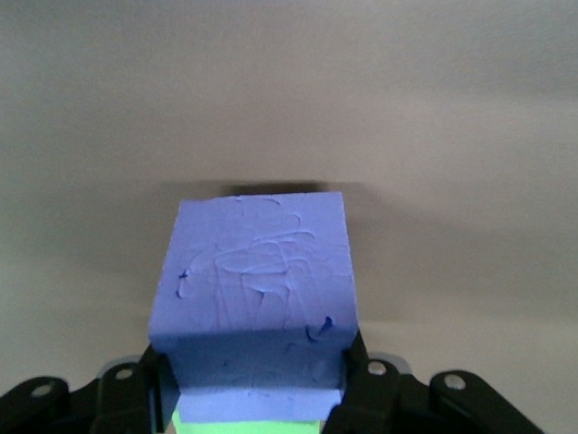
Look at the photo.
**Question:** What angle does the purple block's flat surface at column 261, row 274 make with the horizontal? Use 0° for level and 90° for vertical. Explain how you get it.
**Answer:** Normal (right, down, forward): (-0.05, -0.70, -0.72)
Up: (-0.09, 0.57, -0.82)
Result: 79°

